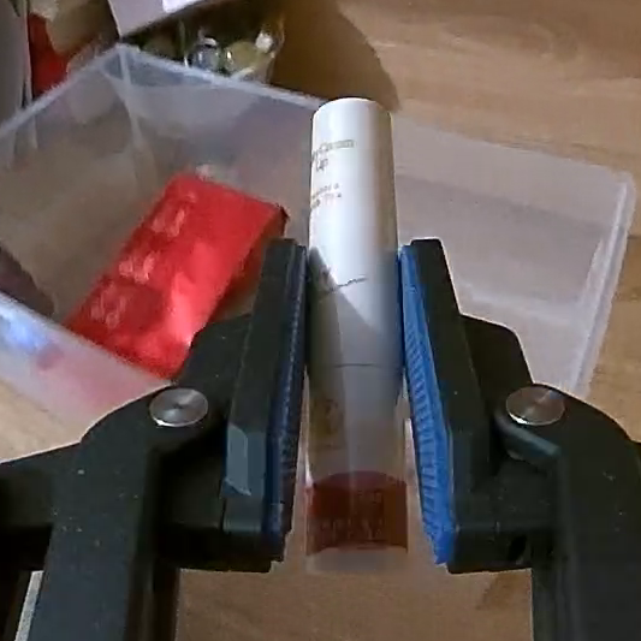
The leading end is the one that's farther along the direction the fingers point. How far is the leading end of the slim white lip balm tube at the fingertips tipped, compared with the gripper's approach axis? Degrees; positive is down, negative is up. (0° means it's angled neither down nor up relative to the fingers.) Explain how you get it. Ends: upper <351, 99>; lower <361, 564>
Axis, lower to upper (right, down, forward): [0.00, -0.94, 0.34]
Fingers: [0.03, -0.55, 0.84]
Result: -37
